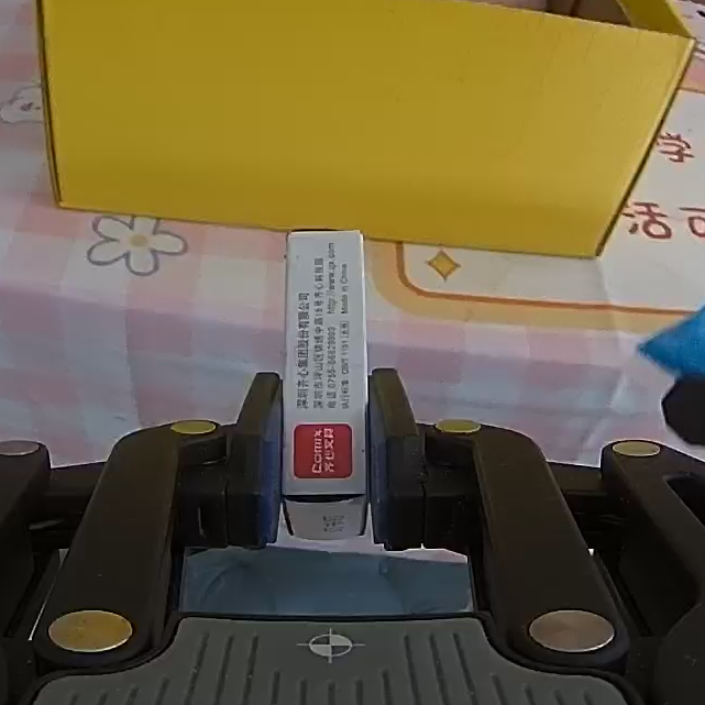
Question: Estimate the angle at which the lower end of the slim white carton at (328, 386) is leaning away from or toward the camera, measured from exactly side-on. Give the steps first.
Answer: Ends: lower (328, 540); upper (329, 231)
Axis, upper to lower (right, down, forward): [0.01, 0.79, -0.61]
Result: Toward by 37°

